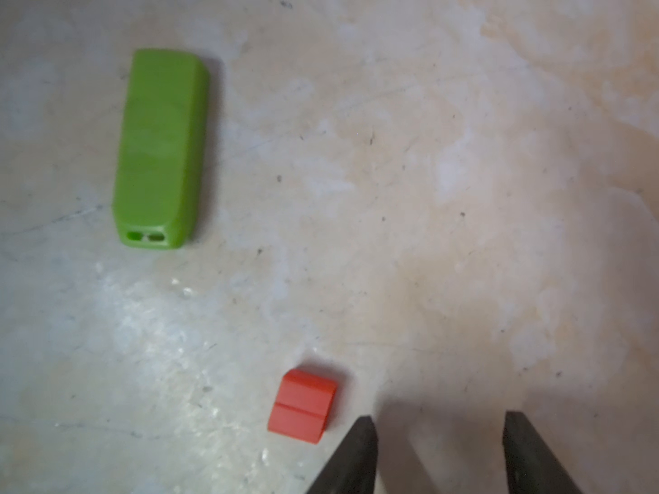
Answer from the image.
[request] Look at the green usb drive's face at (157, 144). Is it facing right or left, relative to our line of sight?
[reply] Left
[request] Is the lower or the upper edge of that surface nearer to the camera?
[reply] The lower edge
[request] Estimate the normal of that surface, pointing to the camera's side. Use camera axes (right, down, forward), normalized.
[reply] [-0.18, -0.15, -0.97]
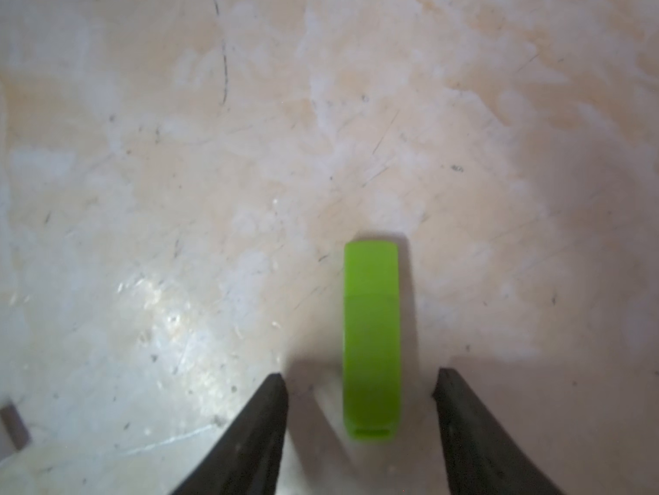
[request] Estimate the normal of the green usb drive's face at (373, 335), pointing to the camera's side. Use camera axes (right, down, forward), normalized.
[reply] [-0.11, -0.08, -0.99]
